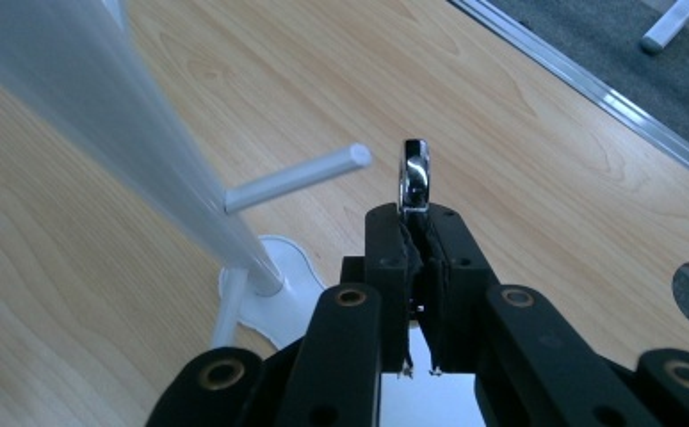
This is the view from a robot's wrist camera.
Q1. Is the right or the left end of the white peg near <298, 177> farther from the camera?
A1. Left

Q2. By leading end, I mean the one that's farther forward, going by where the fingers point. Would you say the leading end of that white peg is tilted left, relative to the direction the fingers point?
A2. Yes

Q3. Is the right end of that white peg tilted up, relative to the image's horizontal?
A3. Yes

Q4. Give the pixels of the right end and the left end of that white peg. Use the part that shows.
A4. <370, 152> and <222, 204>

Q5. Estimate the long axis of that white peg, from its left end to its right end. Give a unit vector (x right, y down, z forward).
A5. [0.86, -0.26, -0.44]

